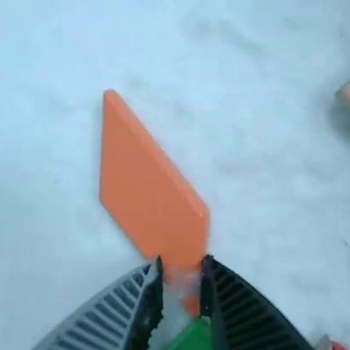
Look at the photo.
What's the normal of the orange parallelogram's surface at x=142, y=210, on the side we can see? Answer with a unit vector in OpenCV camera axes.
x=-0.38, y=0.12, z=-0.91
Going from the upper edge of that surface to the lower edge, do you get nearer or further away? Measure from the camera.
further away
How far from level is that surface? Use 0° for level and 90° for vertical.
9°
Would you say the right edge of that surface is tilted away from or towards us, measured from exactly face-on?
towards us
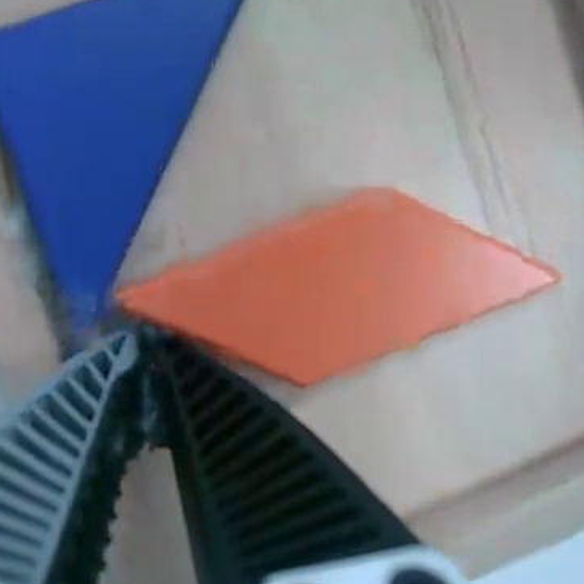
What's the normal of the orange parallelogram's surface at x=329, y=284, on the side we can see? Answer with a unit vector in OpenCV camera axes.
x=0.22, y=0.12, z=-0.97
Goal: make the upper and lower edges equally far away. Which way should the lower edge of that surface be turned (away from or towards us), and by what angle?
turn it towards us by 6°
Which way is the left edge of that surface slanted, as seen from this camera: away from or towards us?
towards us
